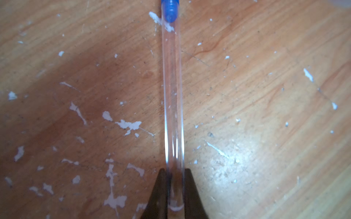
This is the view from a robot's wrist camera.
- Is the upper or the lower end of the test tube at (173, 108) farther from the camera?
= The upper end
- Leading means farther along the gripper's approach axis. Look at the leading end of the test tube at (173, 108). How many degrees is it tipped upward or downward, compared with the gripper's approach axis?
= Upward by 57 degrees
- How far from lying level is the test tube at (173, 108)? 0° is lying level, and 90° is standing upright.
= 0 degrees
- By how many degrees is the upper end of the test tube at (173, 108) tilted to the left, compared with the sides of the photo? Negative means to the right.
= 2
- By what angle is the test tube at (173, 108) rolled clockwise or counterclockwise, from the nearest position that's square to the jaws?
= Counterclockwise by 3 degrees
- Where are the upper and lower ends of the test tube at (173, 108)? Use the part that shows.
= (169, 0) and (177, 218)
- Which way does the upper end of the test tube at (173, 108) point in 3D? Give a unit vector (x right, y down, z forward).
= x=-0.04, y=-1.00, z=0.08
